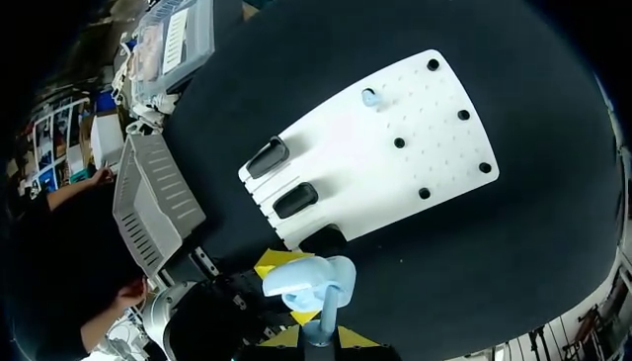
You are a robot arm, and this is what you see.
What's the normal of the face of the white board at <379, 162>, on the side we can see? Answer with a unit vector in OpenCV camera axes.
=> [-0.33, 0.23, -0.92]
